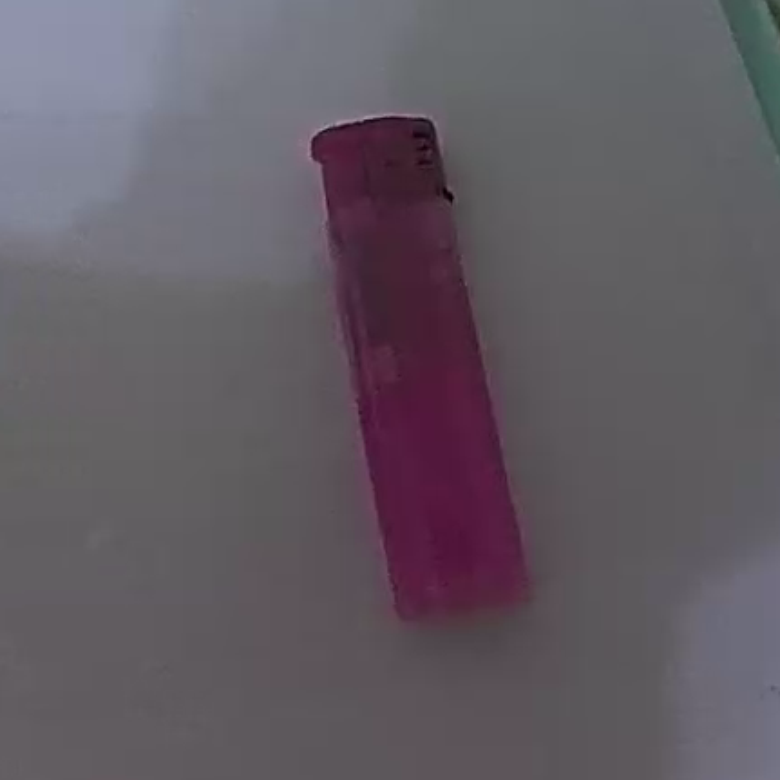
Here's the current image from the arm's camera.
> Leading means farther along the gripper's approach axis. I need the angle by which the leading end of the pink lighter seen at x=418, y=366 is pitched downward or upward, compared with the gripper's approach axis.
Up by 42°.
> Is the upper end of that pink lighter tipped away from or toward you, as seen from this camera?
Away.
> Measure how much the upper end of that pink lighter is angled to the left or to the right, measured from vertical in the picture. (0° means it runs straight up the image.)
Left by 9°.
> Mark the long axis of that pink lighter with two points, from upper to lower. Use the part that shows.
x=379, y=117 and x=459, y=613
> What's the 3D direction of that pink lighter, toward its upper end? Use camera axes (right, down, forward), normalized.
(-0.14, -0.98, 0.16)
